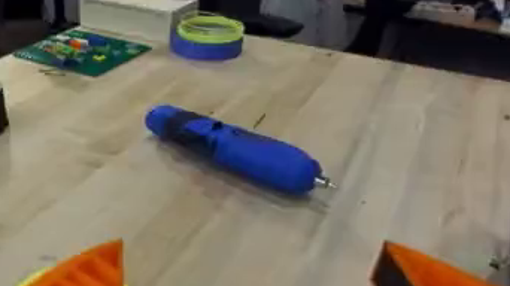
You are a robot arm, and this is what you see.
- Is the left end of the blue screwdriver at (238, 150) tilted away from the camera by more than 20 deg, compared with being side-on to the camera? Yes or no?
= Yes.
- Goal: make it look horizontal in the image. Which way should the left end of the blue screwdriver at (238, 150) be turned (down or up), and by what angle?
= Turn it down by 22 deg.
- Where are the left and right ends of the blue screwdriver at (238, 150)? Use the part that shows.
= (147, 113) and (333, 189)
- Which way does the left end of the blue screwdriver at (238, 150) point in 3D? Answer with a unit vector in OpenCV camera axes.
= x=-0.83, y=-0.34, z=0.45
